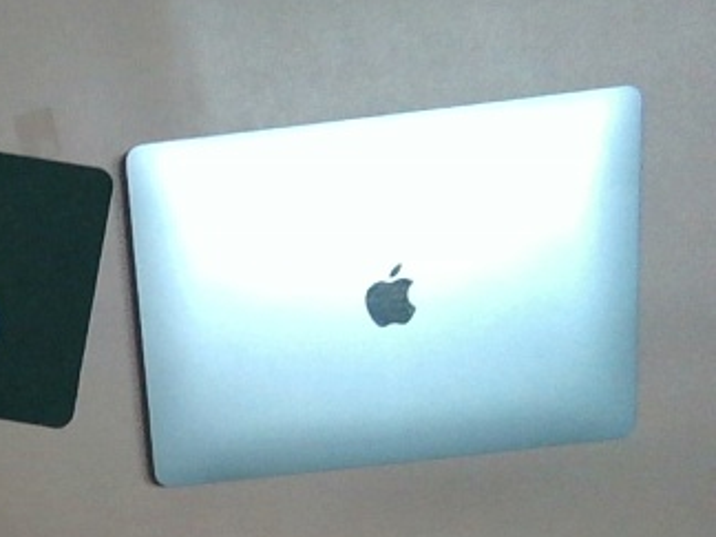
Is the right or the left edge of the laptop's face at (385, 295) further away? Right
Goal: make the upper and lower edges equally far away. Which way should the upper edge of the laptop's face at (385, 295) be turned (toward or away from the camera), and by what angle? Turn it away from the camera by 2°
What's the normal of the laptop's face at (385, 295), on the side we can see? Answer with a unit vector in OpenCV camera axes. x=0.34, y=0.00, z=-0.94
